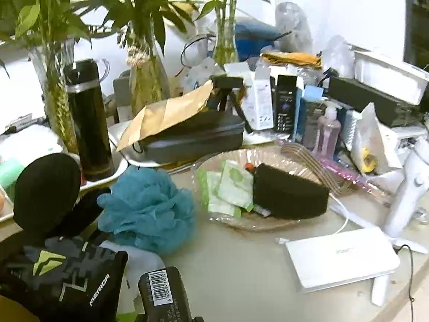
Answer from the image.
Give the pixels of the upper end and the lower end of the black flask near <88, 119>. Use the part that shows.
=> <80, 60> and <99, 179>
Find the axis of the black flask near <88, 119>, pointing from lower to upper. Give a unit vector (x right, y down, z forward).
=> (0.07, -0.89, -0.44)
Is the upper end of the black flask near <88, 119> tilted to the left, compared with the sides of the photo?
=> yep
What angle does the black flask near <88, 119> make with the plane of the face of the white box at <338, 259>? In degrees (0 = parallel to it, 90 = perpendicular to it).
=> 77°
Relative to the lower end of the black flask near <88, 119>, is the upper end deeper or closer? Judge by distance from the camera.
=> closer
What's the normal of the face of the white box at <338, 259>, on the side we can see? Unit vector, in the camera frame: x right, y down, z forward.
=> (-0.13, -0.84, -0.52)
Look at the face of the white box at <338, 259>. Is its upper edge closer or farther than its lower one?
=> farther
